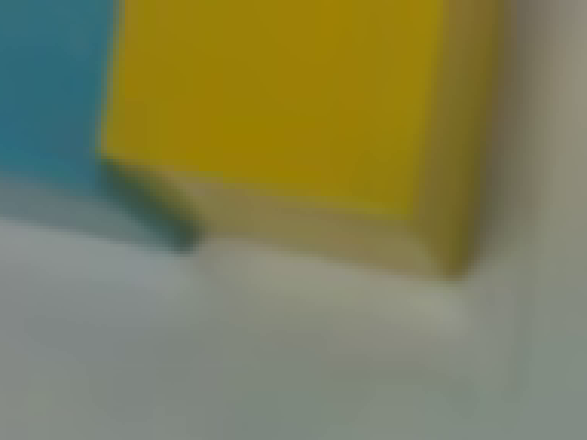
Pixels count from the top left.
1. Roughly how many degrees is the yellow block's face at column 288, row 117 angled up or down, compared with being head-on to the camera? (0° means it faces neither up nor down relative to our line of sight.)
up by 22°
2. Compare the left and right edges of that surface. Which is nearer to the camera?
the right edge
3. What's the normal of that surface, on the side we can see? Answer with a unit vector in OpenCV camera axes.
(-0.27, -0.31, -0.91)
